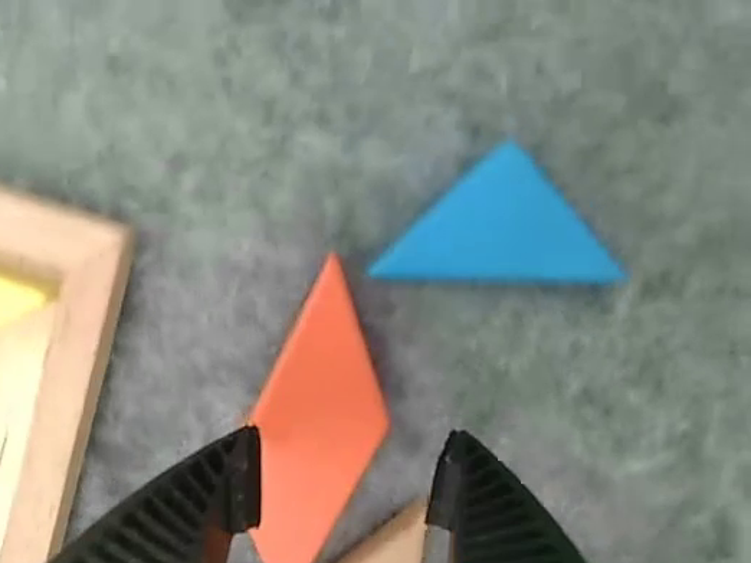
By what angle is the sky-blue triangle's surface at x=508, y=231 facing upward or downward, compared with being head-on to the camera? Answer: 4° down
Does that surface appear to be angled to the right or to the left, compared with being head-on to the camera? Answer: Right
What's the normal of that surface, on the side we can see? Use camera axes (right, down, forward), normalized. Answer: [0.11, 0.13, -0.98]
